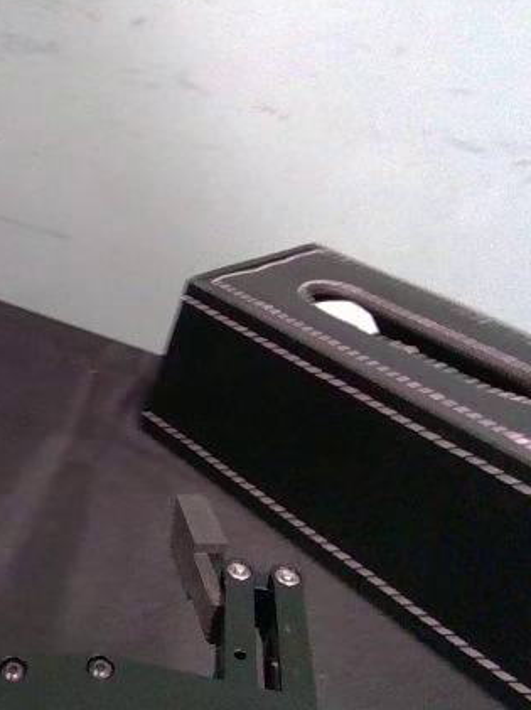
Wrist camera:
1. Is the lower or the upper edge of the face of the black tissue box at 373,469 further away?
lower
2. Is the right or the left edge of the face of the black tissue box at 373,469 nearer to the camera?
right
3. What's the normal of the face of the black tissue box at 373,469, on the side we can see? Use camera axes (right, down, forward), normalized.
x=-0.49, y=0.30, z=-0.82
